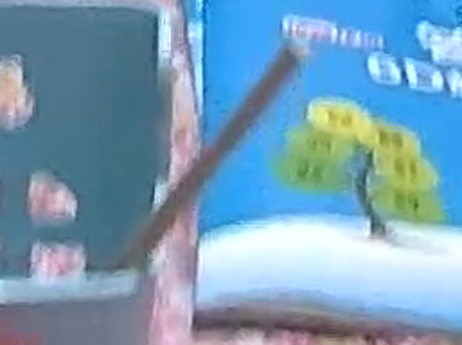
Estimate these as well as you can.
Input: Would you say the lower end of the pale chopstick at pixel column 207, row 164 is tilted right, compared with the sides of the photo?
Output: no
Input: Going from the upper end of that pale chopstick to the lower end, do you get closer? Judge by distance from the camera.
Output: no
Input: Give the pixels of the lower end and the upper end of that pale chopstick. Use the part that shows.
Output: column 112, row 279 and column 299, row 46
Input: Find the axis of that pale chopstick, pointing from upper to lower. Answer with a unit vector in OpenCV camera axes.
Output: x=-0.51, y=0.60, z=0.62
